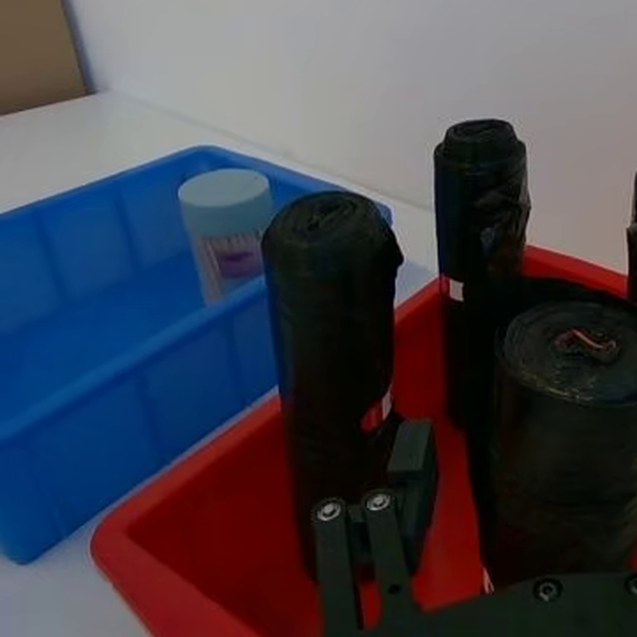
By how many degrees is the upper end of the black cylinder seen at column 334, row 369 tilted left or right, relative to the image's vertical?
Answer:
2 degrees left
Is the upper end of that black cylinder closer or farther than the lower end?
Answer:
closer
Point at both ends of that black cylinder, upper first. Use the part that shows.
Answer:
column 328, row 192 and column 342, row 563
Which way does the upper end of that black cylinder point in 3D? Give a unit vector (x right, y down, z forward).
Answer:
x=-0.05, y=-0.82, z=-0.57
